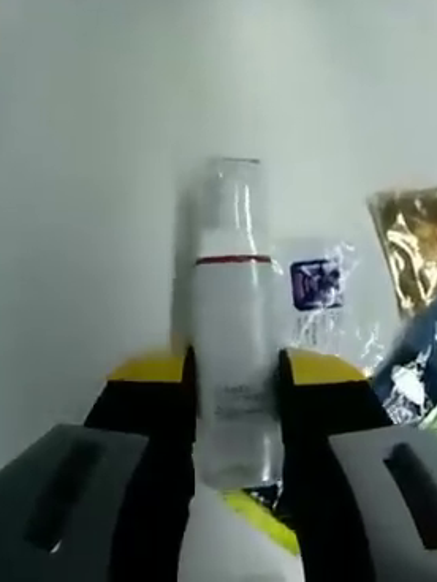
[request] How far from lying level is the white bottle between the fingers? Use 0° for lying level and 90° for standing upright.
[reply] 11°
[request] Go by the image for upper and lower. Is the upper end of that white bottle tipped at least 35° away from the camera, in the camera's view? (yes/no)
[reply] no
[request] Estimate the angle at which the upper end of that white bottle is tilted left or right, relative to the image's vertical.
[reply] 2° left
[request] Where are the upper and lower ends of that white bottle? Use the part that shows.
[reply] column 229, row 158 and column 238, row 489
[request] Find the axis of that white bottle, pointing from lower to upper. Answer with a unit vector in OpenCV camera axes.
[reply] (0.00, -0.94, 0.33)
